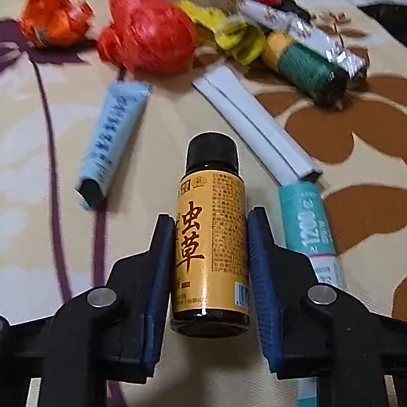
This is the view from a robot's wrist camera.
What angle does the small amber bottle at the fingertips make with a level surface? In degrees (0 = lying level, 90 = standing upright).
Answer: 0°
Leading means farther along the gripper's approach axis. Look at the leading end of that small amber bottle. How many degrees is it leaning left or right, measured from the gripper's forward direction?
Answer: Right by 1°
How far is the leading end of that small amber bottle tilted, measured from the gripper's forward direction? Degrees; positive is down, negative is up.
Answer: -28
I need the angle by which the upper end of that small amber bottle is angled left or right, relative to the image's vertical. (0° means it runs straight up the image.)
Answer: Right by 1°
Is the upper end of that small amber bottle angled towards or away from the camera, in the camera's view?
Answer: Away from the camera
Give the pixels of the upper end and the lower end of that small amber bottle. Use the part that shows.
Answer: (211, 132) and (209, 337)
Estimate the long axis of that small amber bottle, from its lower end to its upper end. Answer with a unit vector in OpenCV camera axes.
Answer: (0.02, -0.81, 0.58)
